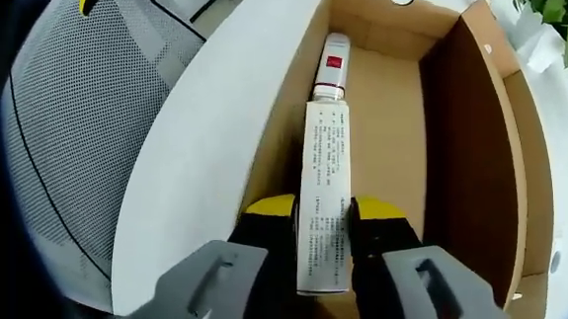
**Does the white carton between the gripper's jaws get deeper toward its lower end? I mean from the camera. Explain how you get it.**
Ends: lower (322, 295); upper (327, 100)
Axis, upper to lower (right, down, forward): x=-0.12, y=0.94, z=-0.33
Result: Nope.

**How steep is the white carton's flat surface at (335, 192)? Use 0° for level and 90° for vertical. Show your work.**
Normal (right, down, forward): x=-0.08, y=-0.35, z=-0.93
Up: x=-0.10, y=-0.31, z=-0.95
Result: 3 deg.

